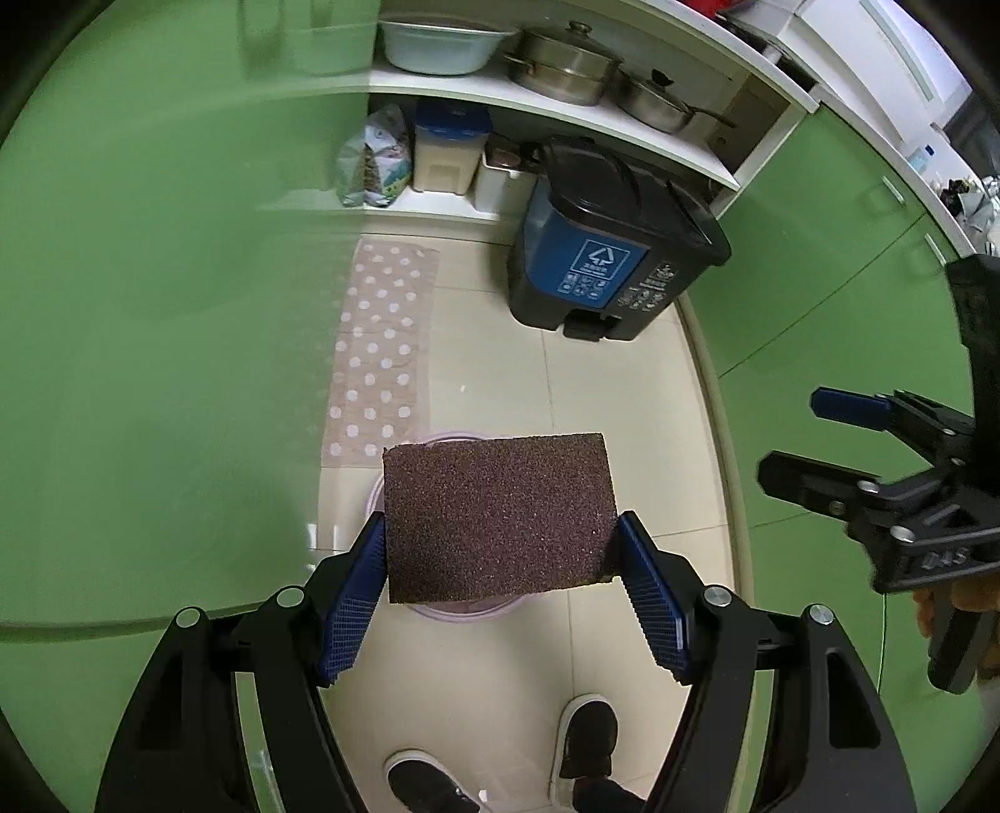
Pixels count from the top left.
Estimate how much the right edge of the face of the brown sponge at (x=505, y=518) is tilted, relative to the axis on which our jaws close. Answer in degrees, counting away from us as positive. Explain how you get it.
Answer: Normal (right, down, forward): (0.08, -0.41, -0.91)
Line between the fingertips: (1.00, 0.01, 0.00)
Result: 4
